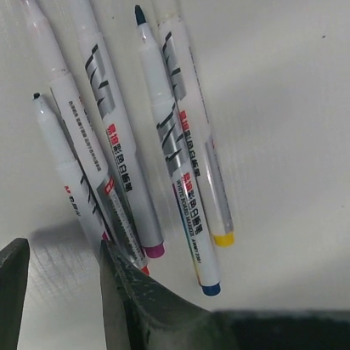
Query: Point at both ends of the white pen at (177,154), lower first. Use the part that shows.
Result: (214,295) and (135,6)
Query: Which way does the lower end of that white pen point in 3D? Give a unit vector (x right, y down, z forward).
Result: x=0.26, y=0.91, z=0.32
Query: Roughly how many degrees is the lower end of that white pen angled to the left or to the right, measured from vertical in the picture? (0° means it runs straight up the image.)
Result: 15 deg right.
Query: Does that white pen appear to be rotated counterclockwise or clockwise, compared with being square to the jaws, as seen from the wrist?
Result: CCW.
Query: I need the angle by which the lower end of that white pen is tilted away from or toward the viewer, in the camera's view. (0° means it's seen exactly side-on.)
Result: 19 deg away.
